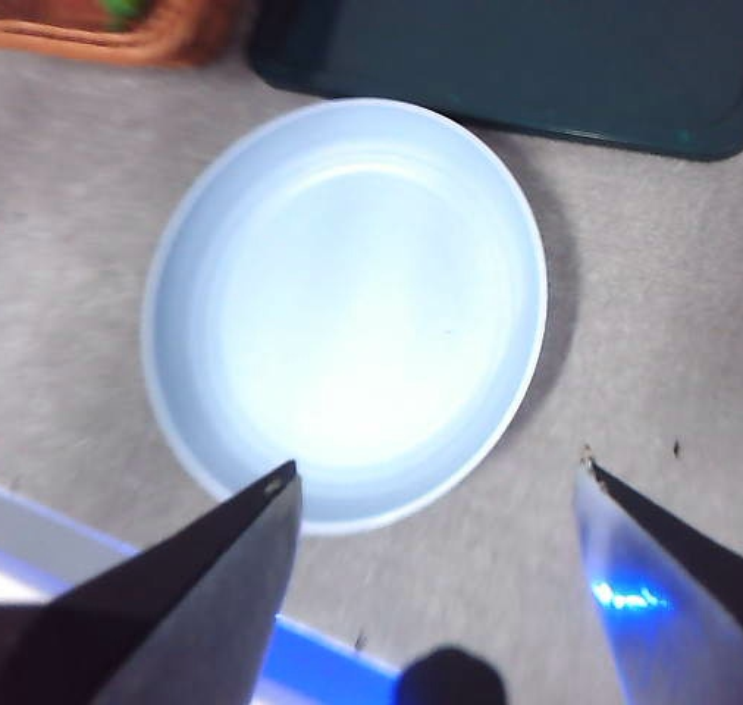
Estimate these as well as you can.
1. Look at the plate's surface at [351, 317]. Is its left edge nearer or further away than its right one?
Further away.
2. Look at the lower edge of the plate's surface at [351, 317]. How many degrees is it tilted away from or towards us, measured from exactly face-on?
13° towards.
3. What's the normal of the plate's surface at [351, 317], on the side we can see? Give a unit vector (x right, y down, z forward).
(-0.38, -0.15, -0.91)
